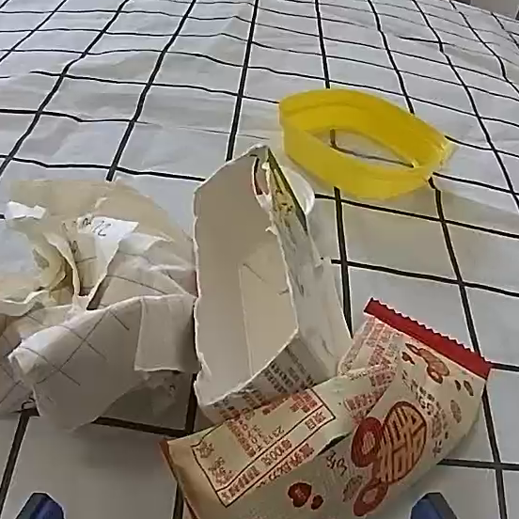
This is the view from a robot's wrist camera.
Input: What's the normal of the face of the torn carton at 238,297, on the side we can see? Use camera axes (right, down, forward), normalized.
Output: x=-0.36, y=-0.66, z=-0.66
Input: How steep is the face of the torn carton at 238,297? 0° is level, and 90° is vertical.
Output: 29°.
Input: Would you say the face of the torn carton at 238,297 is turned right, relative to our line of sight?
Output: No.
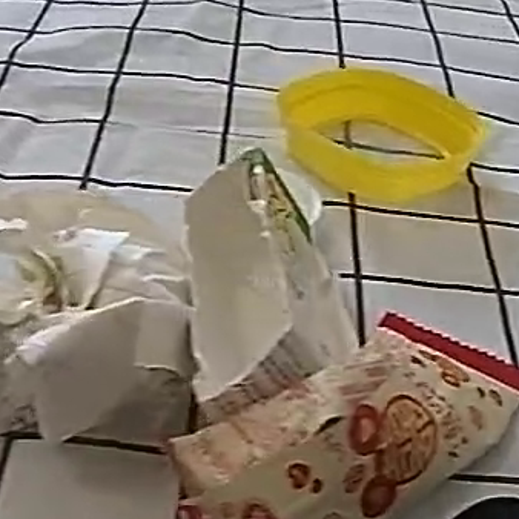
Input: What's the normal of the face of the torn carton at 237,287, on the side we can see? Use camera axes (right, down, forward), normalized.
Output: x=-0.42, y=-0.68, z=-0.60
